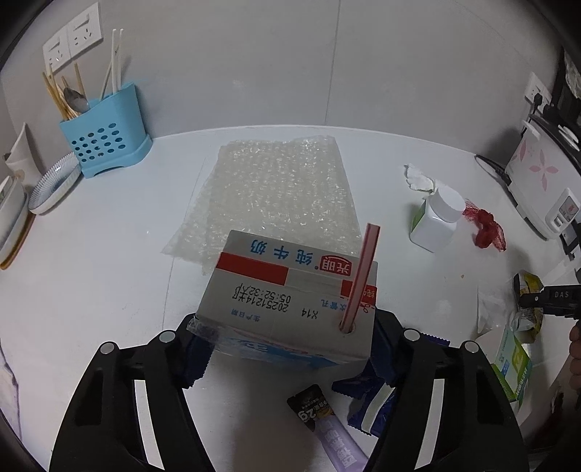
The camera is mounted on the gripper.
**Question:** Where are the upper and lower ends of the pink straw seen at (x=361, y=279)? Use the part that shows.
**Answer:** (x=374, y=224) and (x=344, y=333)

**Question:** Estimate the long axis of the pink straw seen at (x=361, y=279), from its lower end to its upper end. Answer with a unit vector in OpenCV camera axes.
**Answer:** [0.15, -0.96, -0.23]

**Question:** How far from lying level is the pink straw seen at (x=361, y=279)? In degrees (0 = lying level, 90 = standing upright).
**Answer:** 48°

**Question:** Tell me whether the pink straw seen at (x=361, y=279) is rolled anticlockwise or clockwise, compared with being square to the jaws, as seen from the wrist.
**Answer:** Clockwise

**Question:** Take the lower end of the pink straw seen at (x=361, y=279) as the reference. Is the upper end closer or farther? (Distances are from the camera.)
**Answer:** Closer

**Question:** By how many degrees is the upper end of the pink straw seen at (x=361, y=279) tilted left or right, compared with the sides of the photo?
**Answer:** 16° right

